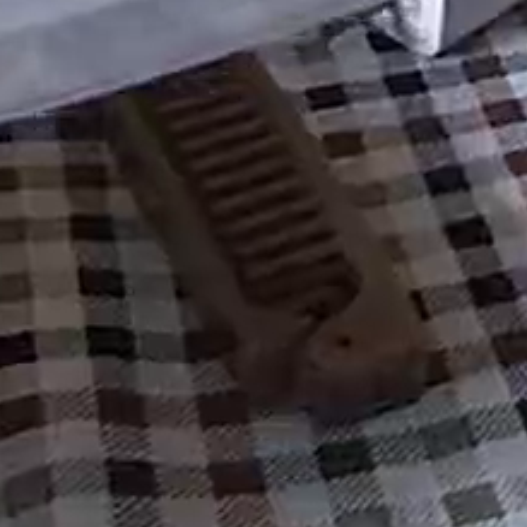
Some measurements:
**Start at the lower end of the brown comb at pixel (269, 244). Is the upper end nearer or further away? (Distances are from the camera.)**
further away

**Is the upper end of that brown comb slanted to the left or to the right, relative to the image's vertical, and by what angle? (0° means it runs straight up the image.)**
28° left

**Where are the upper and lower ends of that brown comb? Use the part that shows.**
(176, 62) and (364, 422)

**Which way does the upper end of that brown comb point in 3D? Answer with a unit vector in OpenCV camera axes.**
(-0.34, -0.72, 0.61)

